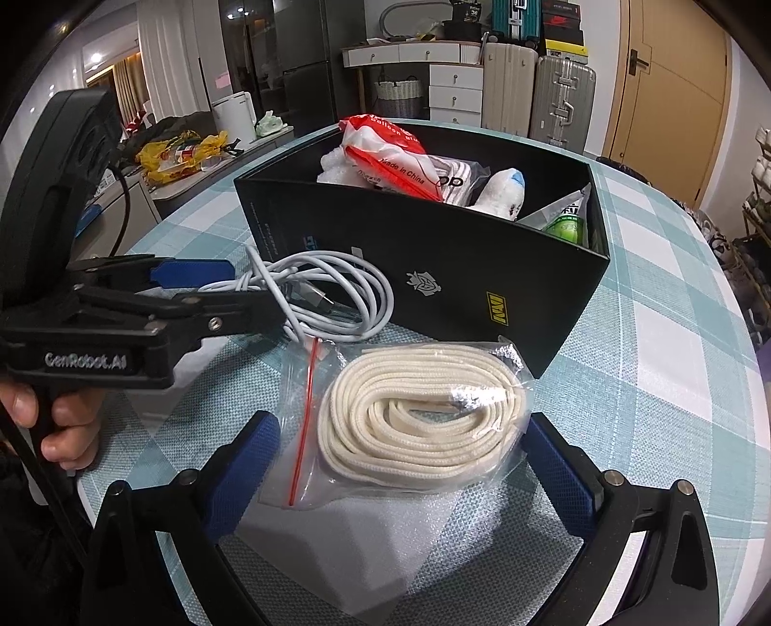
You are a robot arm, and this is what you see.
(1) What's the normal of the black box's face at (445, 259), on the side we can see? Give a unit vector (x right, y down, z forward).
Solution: [-0.48, 0.68, -0.55]
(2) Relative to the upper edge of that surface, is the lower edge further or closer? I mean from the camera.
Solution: further
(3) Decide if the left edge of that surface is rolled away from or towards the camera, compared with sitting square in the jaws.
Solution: away
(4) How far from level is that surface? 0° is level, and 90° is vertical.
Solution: 90°
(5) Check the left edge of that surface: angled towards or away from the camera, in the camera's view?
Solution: away
